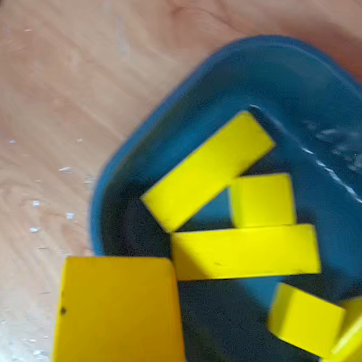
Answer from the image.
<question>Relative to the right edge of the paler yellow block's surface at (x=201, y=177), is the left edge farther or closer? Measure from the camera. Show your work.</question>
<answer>Normal (right, down, forward): [0.09, -0.13, -0.99]
Result: Closer.</answer>
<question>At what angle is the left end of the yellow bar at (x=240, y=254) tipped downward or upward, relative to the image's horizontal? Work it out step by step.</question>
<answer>Ends: left (x=172, y=259); right (x=317, y=248)
Result: Downward by 4 degrees.</answer>
